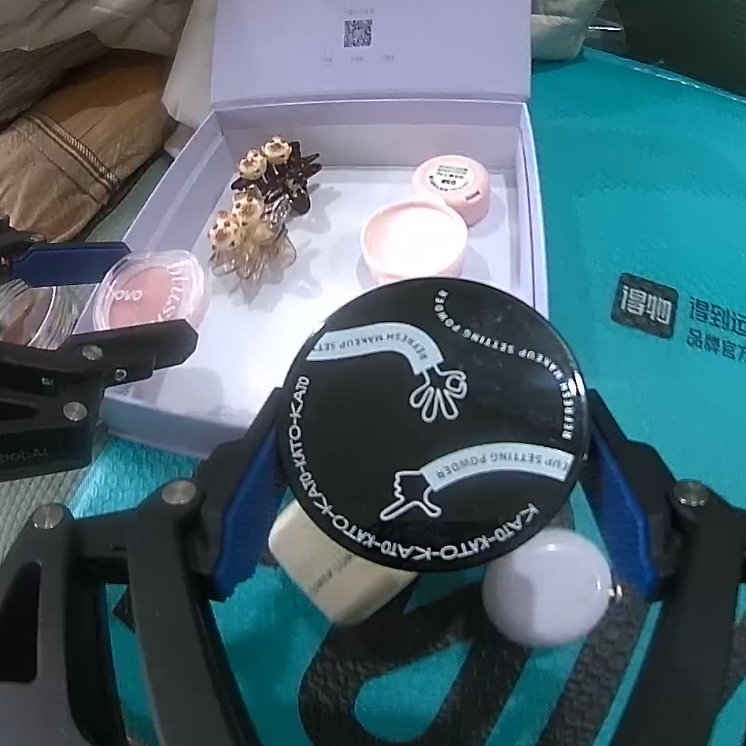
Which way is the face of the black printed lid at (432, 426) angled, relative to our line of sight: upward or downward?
Up
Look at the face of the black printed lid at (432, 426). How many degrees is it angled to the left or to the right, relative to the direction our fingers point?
Left by 4°
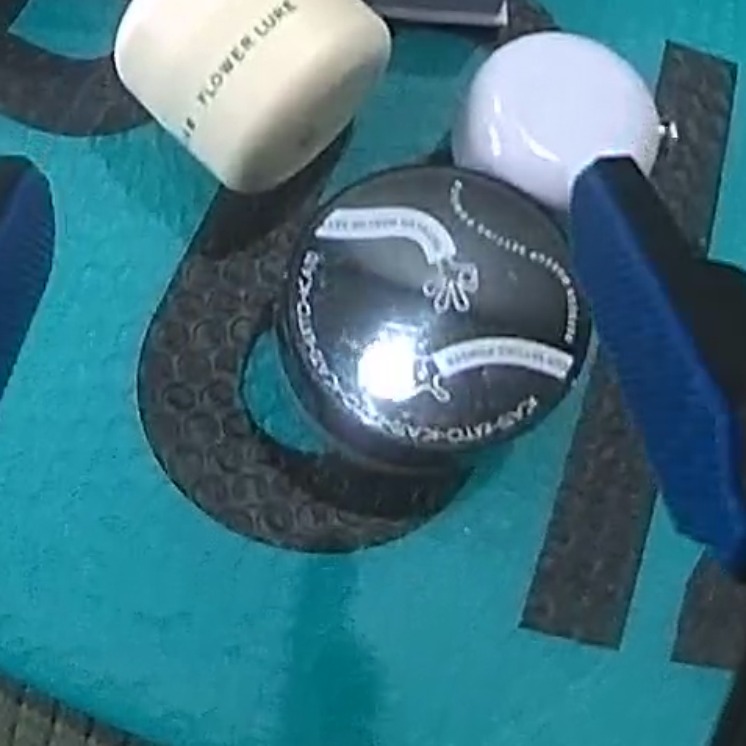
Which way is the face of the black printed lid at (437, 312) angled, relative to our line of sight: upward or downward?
Up
